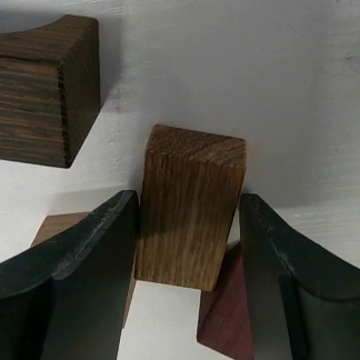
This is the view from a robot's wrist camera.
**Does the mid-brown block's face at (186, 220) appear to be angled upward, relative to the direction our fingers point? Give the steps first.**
Normal (right, down, forward): [-0.15, 0.58, -0.80]
Fingers: [0.04, -0.81, 0.58]
Result: Yes

